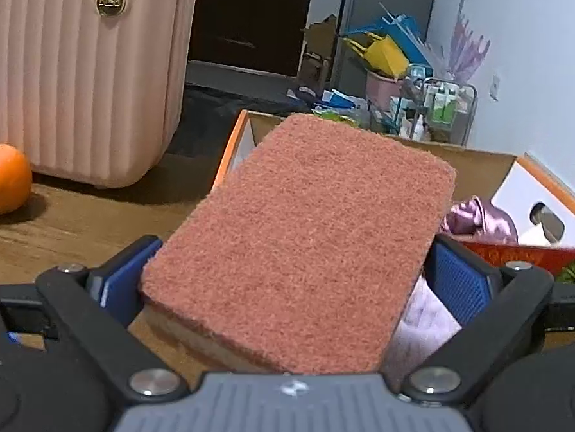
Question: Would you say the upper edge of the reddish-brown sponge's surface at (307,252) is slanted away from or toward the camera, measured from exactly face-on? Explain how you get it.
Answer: Normal (right, down, forward): (0.03, -0.68, -0.73)
Result: Away.

